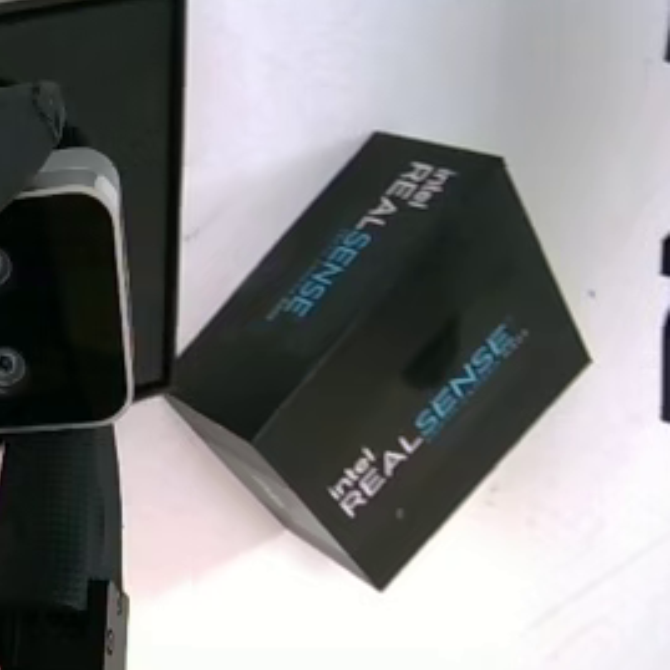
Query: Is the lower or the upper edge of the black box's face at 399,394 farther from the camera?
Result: lower
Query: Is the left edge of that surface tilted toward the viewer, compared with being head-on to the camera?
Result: yes
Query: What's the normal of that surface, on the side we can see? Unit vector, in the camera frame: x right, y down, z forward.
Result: x=0.69, y=0.34, z=-0.64
